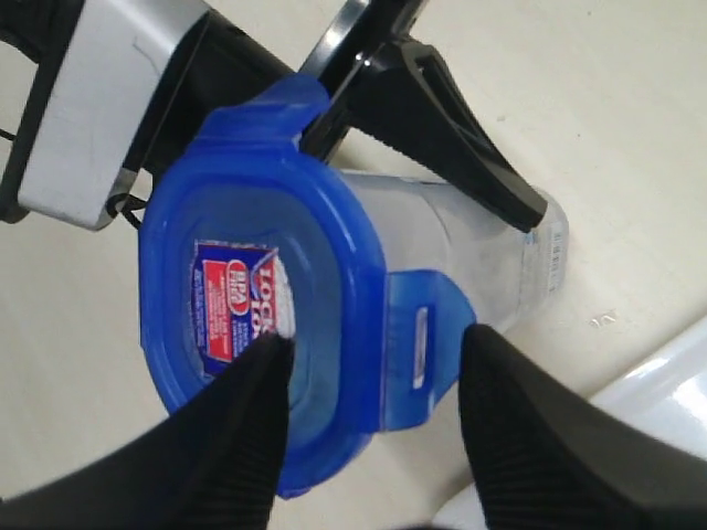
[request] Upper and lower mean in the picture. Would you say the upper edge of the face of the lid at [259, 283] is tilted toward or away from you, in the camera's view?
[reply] toward me
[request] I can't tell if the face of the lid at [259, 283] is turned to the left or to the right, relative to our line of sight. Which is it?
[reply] to the left
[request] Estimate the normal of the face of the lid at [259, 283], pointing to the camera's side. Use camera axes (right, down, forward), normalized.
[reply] x=-0.48, y=0.11, z=-0.87
